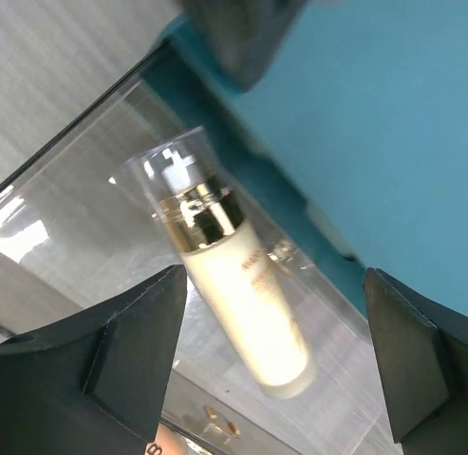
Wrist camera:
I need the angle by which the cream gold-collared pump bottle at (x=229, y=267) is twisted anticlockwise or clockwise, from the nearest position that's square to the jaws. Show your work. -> Ends: upper (x=164, y=143); lower (x=297, y=393)
Axis, lower to upper (right, down, forward): (-0.43, -0.86, -0.26)
Fingers: (0.08, -0.77, 0.64)
Result: 27 degrees anticlockwise
